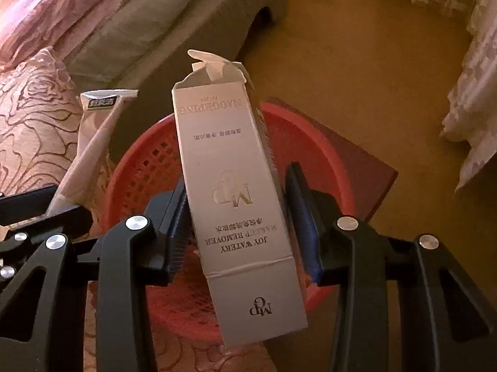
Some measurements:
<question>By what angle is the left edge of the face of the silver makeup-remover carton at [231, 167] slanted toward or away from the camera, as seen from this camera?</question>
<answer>2° toward</answer>
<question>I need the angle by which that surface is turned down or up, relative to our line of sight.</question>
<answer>16° up</answer>
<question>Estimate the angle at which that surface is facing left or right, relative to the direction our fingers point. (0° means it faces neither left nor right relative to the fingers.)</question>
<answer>6° right</answer>
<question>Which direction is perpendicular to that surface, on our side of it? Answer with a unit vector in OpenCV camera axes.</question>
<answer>x=0.09, y=-0.22, z=-0.97</answer>
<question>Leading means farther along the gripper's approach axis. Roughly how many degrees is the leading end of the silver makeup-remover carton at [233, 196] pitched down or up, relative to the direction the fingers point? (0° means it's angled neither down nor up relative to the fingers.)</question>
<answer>48° up</answer>
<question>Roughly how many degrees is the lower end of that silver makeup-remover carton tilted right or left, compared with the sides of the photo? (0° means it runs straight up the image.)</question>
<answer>13° right</answer>
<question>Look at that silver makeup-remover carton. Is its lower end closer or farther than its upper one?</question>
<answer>Closer</answer>
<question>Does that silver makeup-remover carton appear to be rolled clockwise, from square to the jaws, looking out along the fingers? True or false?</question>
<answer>False</answer>
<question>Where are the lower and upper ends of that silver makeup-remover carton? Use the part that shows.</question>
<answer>[270, 340] and [202, 48]</answer>
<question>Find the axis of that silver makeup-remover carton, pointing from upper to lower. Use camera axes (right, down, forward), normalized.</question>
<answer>x=0.23, y=0.96, z=-0.17</answer>
